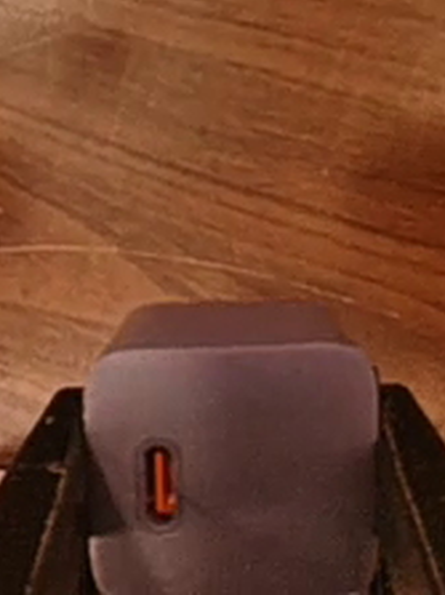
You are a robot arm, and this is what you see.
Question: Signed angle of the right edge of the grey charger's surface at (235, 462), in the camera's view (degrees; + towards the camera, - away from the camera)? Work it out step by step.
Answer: Normal (right, down, forward): [-0.02, 0.15, -0.99]
Result: 0

